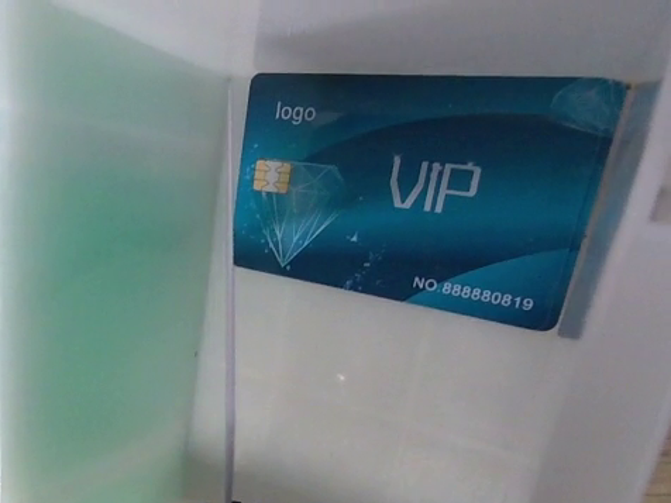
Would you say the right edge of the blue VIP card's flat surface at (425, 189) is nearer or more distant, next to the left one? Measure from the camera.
nearer

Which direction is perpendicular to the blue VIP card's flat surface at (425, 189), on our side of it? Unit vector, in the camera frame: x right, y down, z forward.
(-0.34, 0.06, -0.94)

